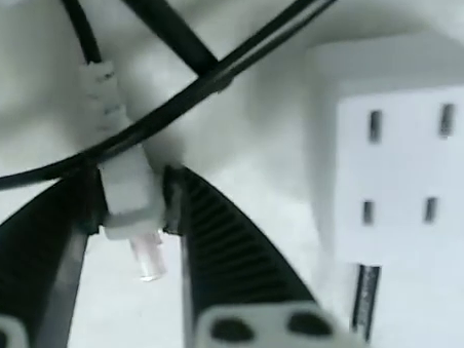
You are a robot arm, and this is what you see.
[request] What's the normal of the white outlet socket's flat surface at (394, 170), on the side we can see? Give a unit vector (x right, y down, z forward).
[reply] (0.09, 0.58, -0.81)
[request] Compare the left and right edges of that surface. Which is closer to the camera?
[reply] left
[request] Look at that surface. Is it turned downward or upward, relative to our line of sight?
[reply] down
